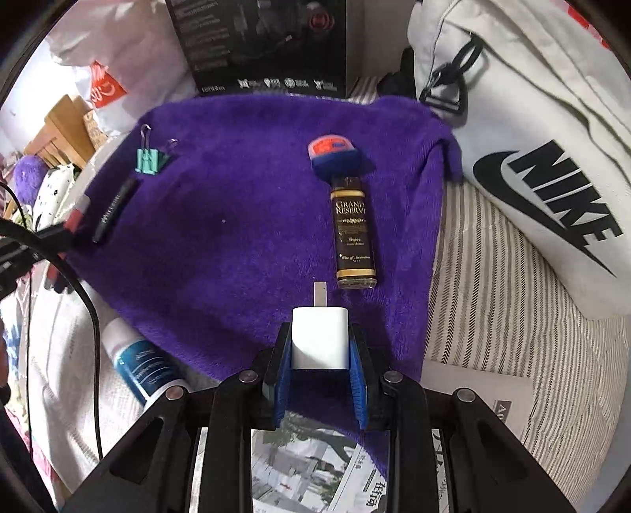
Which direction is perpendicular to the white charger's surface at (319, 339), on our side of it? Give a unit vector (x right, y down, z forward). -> x=-0.15, y=-0.38, z=-0.91
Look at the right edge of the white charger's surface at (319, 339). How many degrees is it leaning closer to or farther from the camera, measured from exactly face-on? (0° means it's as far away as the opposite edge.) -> Closer to the camera by 8 degrees
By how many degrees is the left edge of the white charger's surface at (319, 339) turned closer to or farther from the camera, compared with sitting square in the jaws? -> Farther from the camera by 7 degrees
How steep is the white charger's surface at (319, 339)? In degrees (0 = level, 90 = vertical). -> 5 degrees
